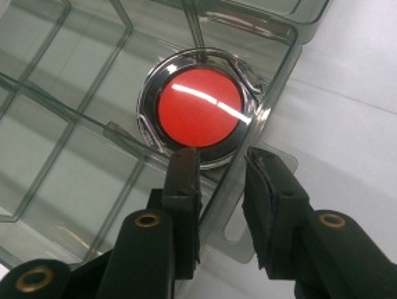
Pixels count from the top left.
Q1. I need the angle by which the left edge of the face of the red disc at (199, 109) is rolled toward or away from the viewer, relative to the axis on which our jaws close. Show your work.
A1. Normal (right, down, forward): [-0.14, -0.25, -0.96]
Line between the fingertips: [1.00, 0.01, 0.01]
Result: 8 degrees away

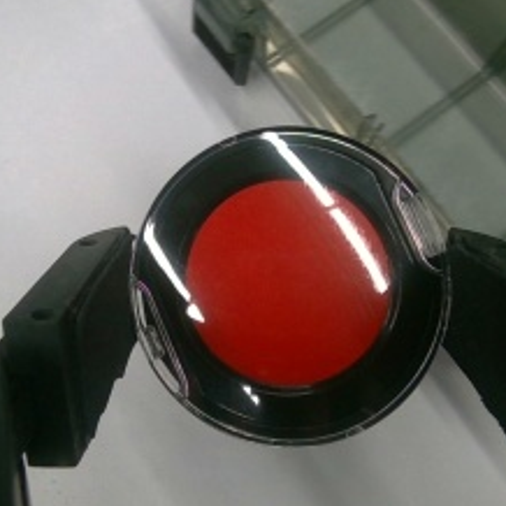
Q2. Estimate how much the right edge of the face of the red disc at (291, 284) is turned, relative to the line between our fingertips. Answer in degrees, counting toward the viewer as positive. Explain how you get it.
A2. Normal (right, down, forward): [-0.01, -0.01, -1.00]
Line between the fingertips: [1.00, 0.01, 0.02]
Result: 1

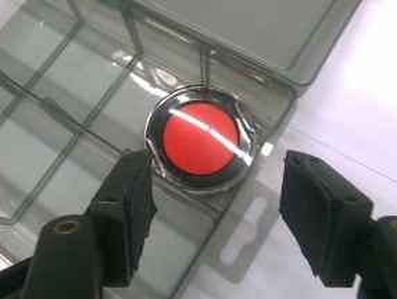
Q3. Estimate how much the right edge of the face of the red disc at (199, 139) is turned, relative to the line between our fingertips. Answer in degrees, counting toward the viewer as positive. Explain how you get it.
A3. Normal (right, down, forward): [0.01, -0.26, -0.97]
Line between the fingertips: [1.00, 0.01, 0.02]
Result: 1

